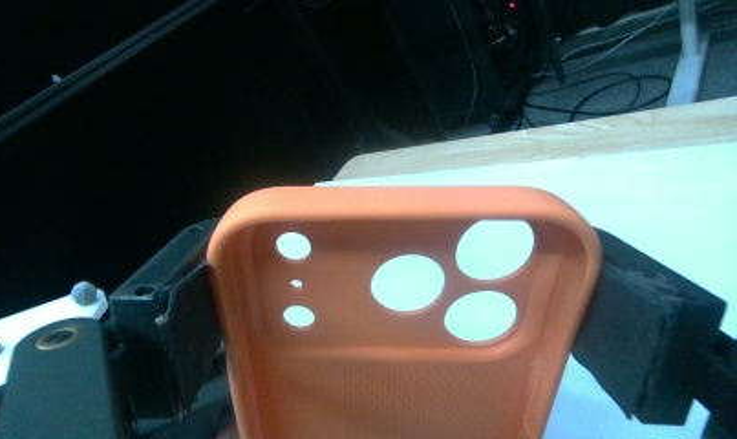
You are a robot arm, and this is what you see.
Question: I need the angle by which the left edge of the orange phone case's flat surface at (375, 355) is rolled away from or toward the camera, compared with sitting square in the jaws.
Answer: Away by 2 deg

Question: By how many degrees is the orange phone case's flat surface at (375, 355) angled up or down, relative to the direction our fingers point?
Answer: Down by 2 deg

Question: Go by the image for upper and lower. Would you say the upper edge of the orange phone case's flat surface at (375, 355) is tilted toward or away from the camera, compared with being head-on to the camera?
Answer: Toward

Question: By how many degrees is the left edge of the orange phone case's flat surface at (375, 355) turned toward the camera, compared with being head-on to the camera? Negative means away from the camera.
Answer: 1

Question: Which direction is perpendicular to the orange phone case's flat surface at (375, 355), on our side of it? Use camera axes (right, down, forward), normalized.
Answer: x=0.01, y=0.34, z=-0.94

